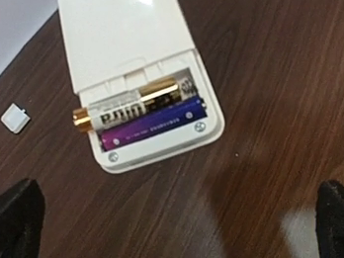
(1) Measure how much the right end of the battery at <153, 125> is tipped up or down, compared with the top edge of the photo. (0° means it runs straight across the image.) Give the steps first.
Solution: Ends: right <205, 105>; left <100, 143>
Result: Up by 20°.
